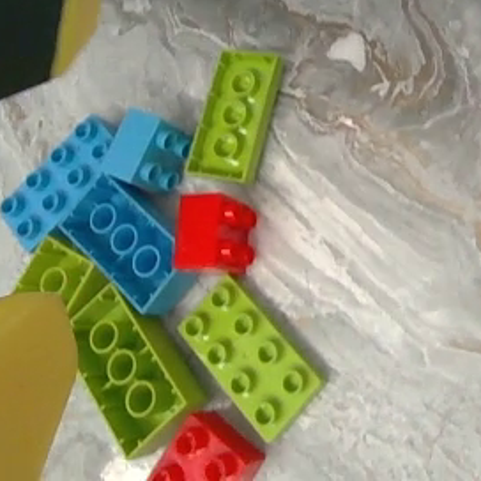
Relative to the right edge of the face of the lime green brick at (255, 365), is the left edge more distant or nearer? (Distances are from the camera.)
More distant

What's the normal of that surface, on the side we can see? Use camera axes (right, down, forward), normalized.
(-0.40, -0.19, -0.90)

